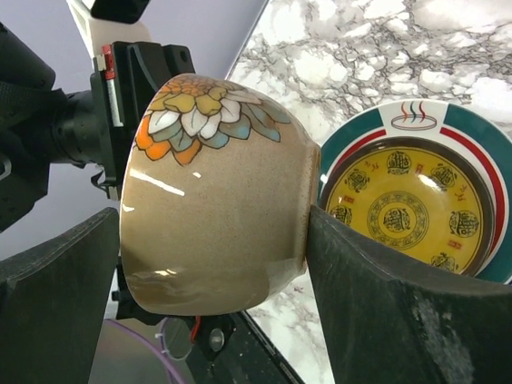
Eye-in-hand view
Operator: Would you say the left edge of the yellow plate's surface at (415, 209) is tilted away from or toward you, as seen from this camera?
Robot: Away.
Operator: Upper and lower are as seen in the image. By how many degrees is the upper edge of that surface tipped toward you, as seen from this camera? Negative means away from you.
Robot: -8
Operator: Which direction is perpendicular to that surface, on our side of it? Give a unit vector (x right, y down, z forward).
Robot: (-0.62, -0.18, -0.76)
